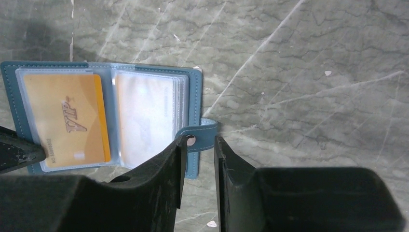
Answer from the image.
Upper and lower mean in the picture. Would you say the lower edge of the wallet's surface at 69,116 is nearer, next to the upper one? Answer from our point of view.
no
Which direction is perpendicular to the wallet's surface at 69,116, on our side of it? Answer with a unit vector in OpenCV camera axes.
[0.25, 0.34, -0.90]
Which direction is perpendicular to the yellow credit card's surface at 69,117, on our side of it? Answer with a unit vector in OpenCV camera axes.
[0.26, 0.35, -0.90]
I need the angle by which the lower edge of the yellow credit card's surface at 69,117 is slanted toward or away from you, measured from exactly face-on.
22 degrees away
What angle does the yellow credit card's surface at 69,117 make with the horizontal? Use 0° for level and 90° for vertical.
28 degrees
